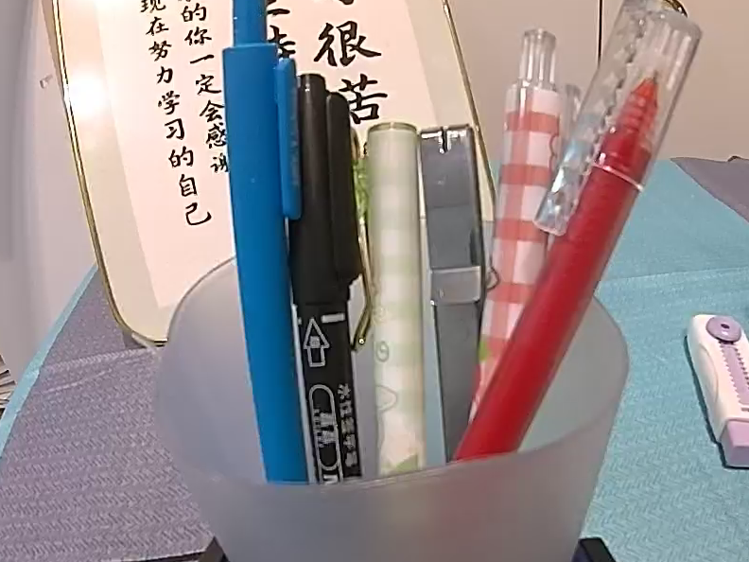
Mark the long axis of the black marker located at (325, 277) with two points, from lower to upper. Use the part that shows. (331, 482) and (327, 73)
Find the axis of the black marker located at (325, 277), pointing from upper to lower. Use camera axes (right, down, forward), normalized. x=0.00, y=1.00, z=0.07
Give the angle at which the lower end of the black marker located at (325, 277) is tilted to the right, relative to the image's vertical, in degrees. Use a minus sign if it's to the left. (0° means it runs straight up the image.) 1
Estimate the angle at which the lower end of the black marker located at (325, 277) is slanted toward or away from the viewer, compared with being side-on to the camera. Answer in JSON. {"direction": "away", "degrees": 4}
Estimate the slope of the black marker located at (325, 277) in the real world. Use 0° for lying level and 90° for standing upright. 63 degrees
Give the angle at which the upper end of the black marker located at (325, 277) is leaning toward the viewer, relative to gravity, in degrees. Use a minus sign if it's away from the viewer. -26
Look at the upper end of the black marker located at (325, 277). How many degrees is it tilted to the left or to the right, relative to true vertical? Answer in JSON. {"direction": "right", "degrees": 9}
